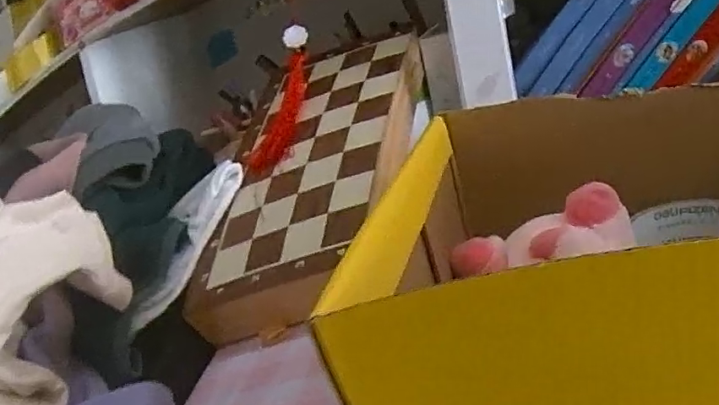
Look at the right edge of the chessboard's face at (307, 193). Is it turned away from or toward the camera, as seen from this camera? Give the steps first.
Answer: Normal (right, down, forward): x=-0.40, y=-0.67, z=-0.62
Result: Toward
